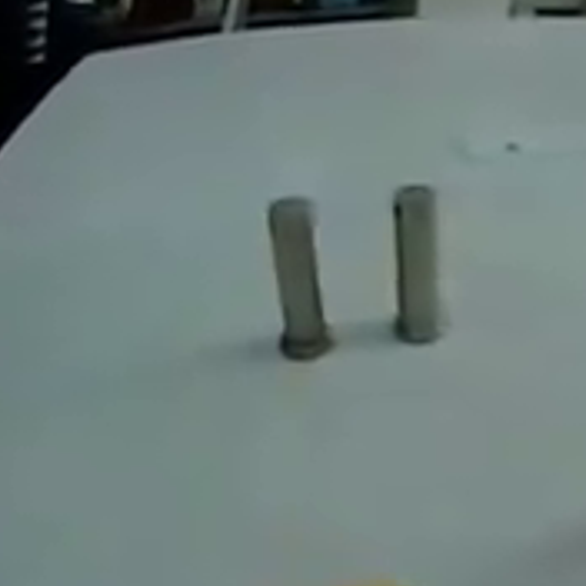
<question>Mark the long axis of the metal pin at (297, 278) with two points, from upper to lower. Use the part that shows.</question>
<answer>(289, 197) and (308, 358)</answer>
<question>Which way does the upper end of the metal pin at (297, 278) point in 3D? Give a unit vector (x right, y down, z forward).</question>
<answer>x=-0.13, y=-0.88, z=-0.46</answer>
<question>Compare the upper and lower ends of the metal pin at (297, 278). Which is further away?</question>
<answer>Lower.</answer>
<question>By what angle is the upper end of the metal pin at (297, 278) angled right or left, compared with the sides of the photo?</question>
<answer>7 degrees left.</answer>
